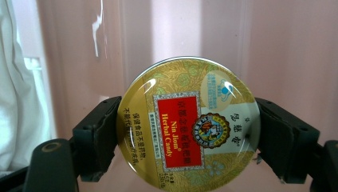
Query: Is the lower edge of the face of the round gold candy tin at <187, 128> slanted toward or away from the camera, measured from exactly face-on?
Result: Away
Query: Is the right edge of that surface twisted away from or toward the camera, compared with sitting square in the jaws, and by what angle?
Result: 3 deg toward
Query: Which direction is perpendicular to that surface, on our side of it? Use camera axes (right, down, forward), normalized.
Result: [-0.04, 0.20, -0.98]
